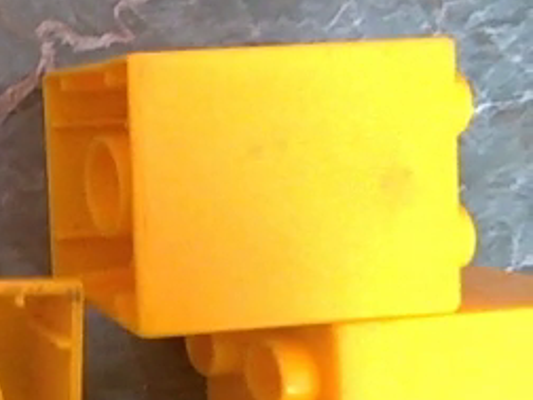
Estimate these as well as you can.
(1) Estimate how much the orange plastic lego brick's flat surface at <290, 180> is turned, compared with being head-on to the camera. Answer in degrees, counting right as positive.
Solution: 31
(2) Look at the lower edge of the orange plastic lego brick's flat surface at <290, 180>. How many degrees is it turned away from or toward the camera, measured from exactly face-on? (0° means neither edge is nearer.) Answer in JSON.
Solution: {"direction": "away", "degrees": 4}
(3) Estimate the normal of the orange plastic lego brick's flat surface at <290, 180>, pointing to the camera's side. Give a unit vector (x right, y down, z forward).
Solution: (0.49, 0.08, -0.87)
